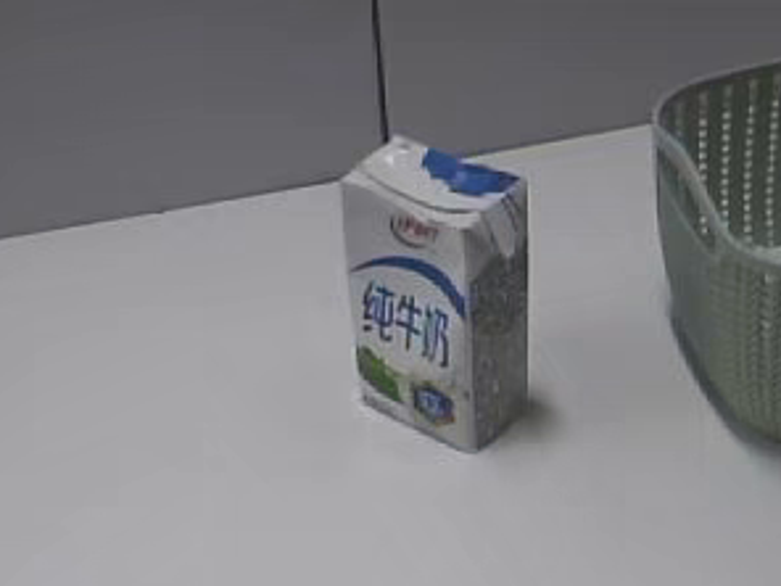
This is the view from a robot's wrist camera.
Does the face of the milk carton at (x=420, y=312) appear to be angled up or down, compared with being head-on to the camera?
Down

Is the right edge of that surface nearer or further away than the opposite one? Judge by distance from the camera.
Nearer

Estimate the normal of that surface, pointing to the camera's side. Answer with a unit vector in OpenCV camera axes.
[-0.64, 0.49, -0.59]

